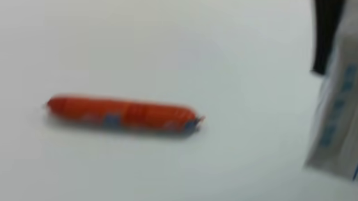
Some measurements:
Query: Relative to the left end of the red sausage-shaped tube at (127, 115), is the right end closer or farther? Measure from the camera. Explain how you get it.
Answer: Ends: right (201, 123); left (46, 106)
Axis, left to right (right, down, forward): x=0.96, y=0.09, z=-0.26
Result: closer
